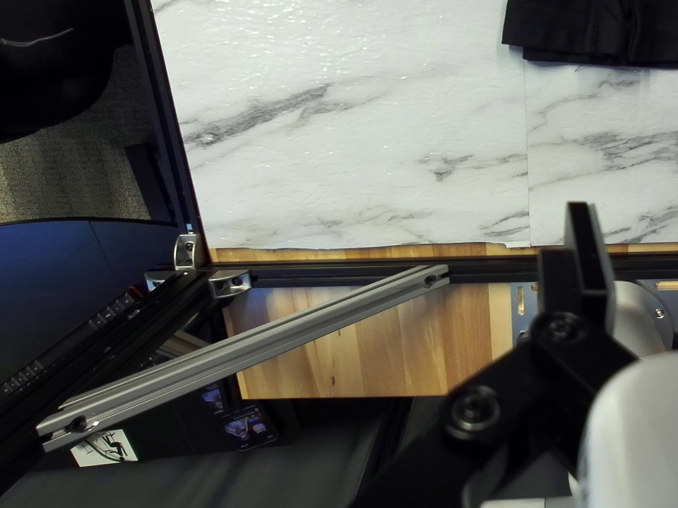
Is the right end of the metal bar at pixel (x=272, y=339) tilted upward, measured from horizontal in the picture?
yes

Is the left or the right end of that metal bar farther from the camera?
right

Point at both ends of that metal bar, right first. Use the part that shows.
(x=447, y=268) and (x=38, y=433)

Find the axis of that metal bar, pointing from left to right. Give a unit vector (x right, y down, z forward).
(0.89, -0.31, 0.33)

